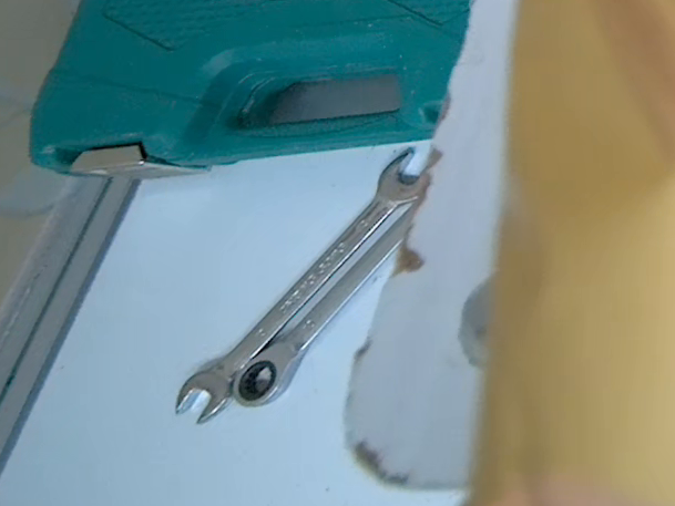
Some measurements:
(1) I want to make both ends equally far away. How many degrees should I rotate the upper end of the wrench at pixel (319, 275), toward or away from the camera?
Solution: Turn it away from the camera by 19 degrees
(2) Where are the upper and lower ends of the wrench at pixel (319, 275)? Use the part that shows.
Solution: (426, 161) and (184, 416)
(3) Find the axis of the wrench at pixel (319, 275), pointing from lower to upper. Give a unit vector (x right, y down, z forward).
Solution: (0.60, -0.74, -0.31)
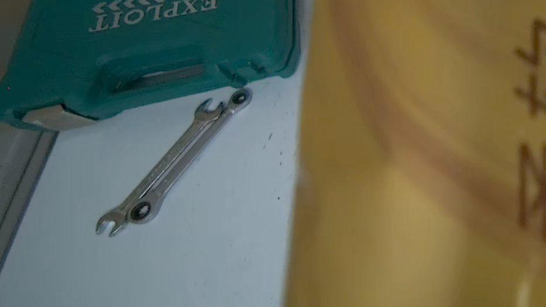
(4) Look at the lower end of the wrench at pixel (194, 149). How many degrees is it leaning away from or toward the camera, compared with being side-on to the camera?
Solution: Away by 3 degrees
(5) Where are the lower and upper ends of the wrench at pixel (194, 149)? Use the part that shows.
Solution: (131, 222) and (247, 89)
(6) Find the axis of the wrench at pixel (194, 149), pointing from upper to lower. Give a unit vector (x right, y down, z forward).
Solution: (-0.54, 0.84, 0.01)
